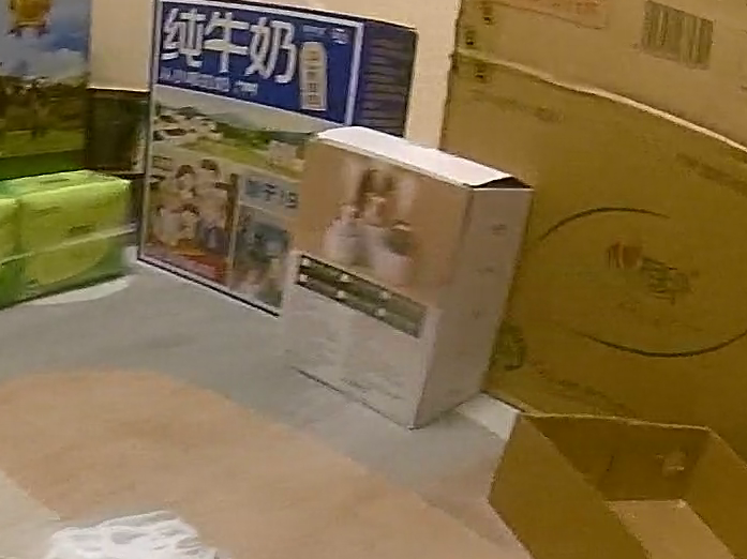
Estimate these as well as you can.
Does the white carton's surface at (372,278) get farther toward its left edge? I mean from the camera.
yep
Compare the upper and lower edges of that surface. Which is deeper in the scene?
lower
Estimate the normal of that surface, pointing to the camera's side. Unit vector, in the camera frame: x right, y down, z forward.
x=-0.48, y=0.13, z=-0.87
